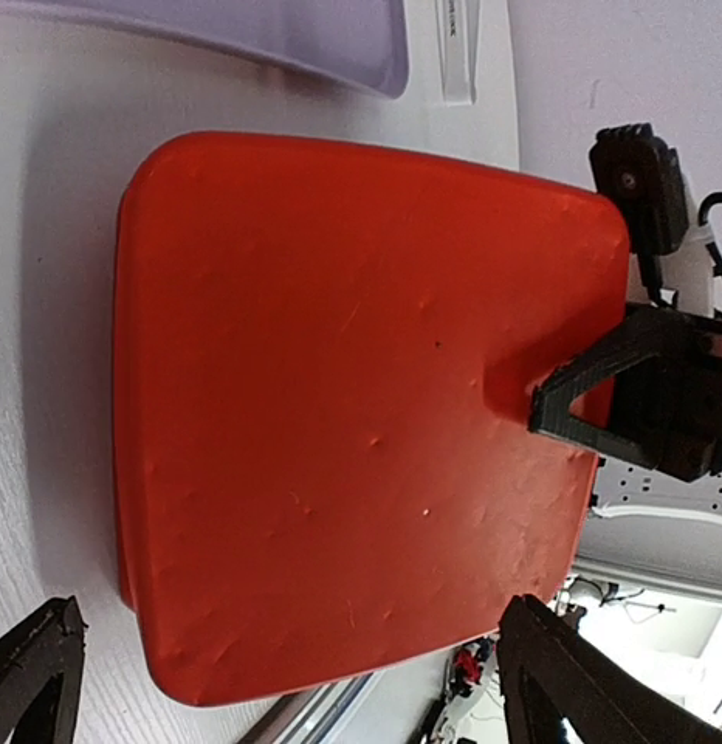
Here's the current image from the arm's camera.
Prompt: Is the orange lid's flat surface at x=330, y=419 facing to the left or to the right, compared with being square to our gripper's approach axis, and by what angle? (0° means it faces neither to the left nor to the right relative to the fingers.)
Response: Right by 19 degrees.

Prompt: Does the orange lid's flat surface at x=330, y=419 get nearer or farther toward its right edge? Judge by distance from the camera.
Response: Farther.

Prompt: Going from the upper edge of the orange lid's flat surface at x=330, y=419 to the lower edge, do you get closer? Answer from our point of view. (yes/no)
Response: No.

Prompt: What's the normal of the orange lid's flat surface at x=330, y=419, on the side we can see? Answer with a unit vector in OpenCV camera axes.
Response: x=0.44, y=0.18, z=-0.88

